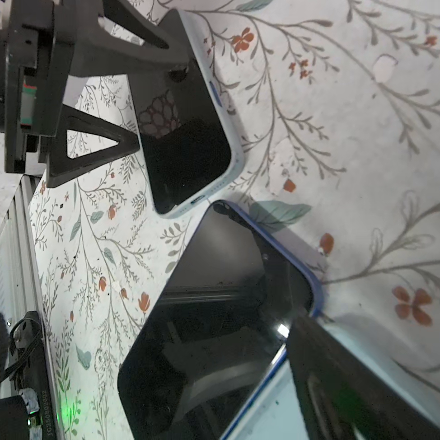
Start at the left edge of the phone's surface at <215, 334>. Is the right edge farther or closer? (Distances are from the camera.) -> closer
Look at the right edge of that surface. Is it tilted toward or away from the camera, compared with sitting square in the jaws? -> toward the camera
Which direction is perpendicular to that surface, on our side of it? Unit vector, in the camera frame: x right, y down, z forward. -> [-0.61, -0.08, -0.79]
